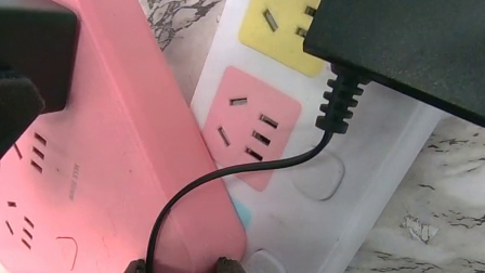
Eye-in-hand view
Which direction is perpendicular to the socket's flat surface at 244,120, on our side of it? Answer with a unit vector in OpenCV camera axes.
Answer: (-0.49, 0.12, -0.86)
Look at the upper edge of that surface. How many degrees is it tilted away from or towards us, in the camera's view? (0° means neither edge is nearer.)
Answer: Towards by 6 degrees
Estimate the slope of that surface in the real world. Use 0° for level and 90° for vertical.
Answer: 5 degrees
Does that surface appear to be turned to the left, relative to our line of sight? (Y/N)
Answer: Y
